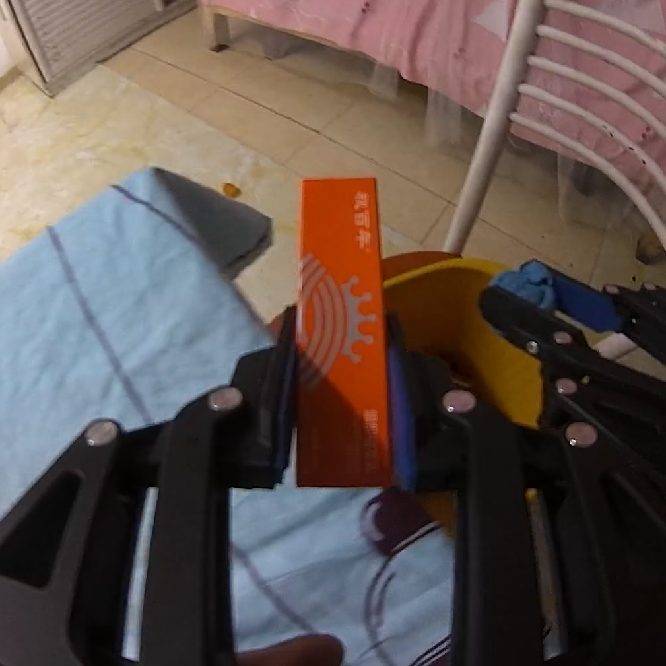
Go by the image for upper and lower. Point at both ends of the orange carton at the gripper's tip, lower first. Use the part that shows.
(340, 487) and (340, 178)

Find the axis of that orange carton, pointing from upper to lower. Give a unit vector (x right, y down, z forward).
x=0.00, y=0.97, z=-0.24

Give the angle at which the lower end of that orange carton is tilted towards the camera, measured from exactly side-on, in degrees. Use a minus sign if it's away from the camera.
16

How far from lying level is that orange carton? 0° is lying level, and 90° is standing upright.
5°

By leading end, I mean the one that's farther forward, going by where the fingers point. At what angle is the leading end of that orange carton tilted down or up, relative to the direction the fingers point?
up by 46°

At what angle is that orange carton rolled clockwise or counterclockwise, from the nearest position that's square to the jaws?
0°

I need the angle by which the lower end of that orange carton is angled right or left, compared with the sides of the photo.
0°

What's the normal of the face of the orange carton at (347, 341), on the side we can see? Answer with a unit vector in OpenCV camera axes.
x=-0.02, y=-0.24, z=-0.97

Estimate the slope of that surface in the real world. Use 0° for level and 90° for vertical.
5°

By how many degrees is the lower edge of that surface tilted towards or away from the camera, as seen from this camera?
towards by 13°

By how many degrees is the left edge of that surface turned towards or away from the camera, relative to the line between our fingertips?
away by 1°

